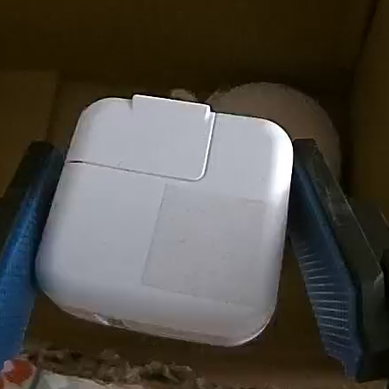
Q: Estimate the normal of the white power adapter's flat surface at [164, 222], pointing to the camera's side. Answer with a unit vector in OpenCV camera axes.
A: [0.03, -0.32, -0.95]
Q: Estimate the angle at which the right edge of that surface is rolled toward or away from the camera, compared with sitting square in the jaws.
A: toward the camera by 1 deg
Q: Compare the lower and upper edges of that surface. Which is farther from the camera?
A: the upper edge
